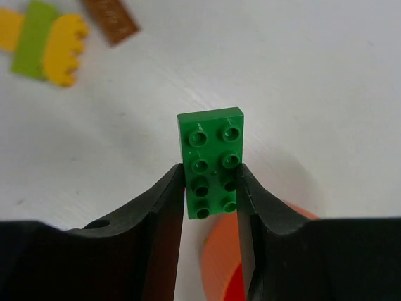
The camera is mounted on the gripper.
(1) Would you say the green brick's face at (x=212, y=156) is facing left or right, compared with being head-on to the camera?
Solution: right
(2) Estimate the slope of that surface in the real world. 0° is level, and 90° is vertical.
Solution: 20°
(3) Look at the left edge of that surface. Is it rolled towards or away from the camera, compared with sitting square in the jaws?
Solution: towards the camera
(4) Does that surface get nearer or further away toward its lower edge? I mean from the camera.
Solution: further away
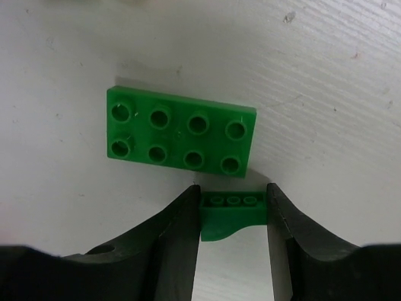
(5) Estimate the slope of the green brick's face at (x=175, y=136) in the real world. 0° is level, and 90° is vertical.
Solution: 2°
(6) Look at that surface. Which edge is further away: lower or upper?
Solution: the lower edge
